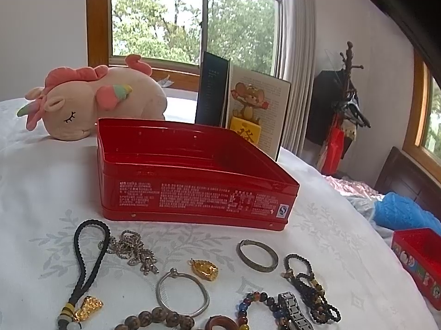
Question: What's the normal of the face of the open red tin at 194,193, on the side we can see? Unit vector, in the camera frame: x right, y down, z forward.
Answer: [0.37, 0.36, -0.86]

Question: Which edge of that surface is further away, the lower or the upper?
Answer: lower

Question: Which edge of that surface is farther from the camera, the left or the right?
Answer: right

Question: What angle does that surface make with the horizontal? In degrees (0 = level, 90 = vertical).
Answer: 89 degrees

